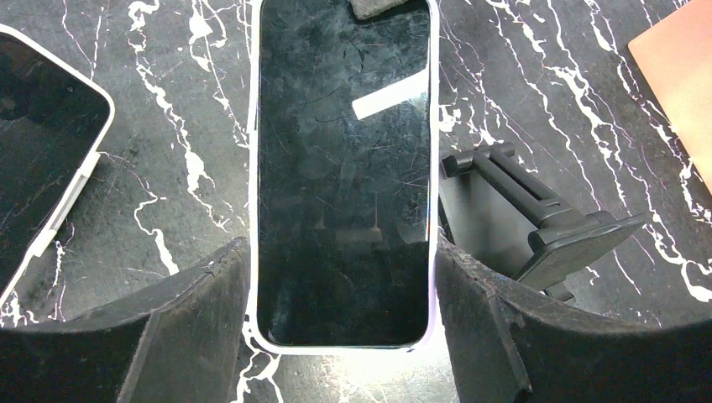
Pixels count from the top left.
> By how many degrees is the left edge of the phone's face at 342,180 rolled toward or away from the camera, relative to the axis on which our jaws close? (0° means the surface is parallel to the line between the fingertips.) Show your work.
Normal (right, down, forward): x=0.06, y=0.03, z=-1.00
Line between the fingertips: x=1.00, y=0.00, z=0.02
Result: 2 degrees toward the camera
